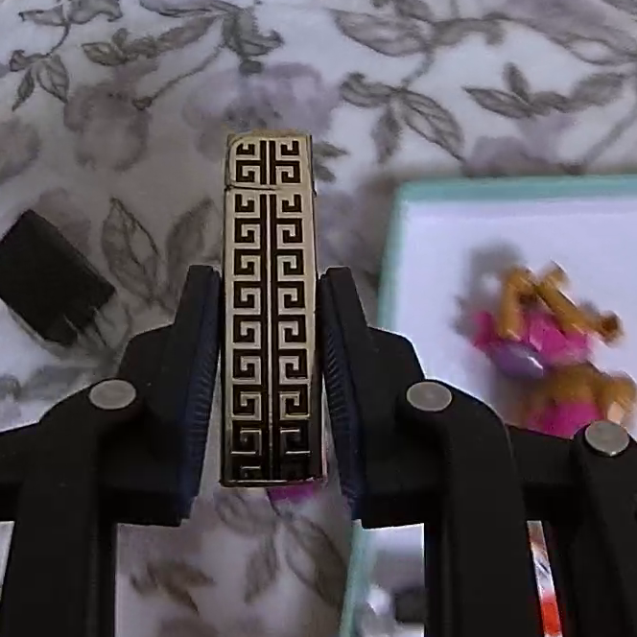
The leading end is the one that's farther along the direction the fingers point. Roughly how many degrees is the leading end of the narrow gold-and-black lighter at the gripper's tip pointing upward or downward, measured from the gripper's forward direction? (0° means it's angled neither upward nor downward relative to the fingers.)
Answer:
up by 41 deg
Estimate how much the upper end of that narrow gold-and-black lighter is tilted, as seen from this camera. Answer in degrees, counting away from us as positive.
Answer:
19
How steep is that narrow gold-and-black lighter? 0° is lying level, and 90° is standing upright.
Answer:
3 deg
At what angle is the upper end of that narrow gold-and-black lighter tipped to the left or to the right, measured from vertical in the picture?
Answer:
left by 1 deg
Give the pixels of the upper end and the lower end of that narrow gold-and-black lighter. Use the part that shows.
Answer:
(266, 130) and (275, 488)
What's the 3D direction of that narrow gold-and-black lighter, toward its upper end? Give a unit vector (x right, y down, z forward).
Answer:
[-0.06, -0.96, 0.28]
